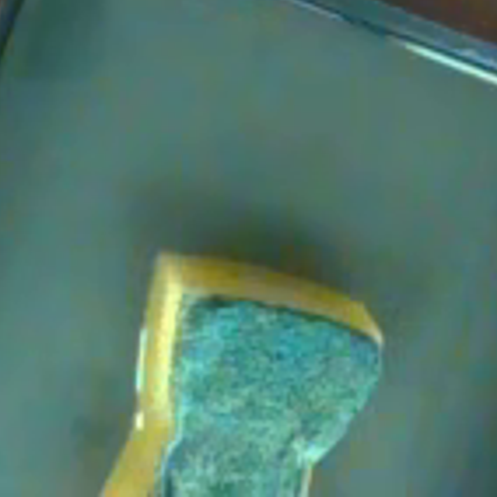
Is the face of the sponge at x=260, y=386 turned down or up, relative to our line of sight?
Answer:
down
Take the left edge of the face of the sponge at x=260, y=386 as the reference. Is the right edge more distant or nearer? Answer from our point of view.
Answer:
more distant
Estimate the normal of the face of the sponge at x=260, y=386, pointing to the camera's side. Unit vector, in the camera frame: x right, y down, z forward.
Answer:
[0.25, 0.32, -0.91]
